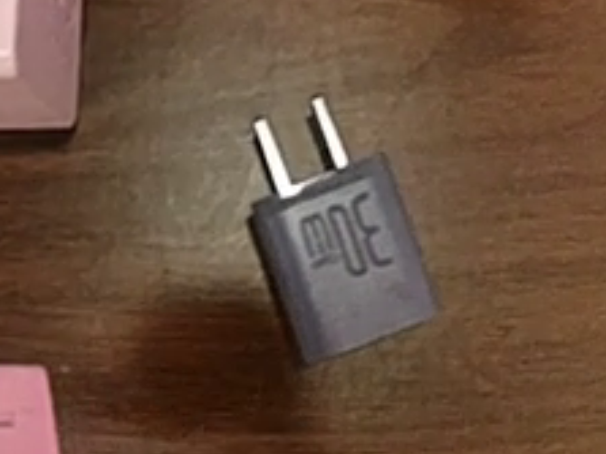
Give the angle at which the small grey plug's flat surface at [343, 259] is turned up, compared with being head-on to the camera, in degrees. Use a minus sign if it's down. 2
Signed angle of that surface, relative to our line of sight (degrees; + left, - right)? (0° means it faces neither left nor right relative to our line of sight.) -7
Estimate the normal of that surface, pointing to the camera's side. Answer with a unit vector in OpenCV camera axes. [0.07, -0.06, -1.00]
